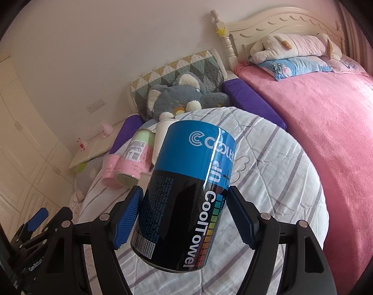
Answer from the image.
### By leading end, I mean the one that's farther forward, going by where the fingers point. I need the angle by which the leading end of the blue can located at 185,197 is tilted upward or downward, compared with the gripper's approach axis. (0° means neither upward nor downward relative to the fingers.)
up by 56 degrees

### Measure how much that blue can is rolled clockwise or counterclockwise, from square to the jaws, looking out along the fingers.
CW by 19 degrees

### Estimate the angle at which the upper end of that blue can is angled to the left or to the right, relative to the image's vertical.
right by 16 degrees

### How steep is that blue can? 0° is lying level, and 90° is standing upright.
17 degrees

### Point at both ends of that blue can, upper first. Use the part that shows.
205,122 and 162,270

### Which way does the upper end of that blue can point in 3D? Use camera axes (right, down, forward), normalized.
(0.27, -0.90, 0.35)

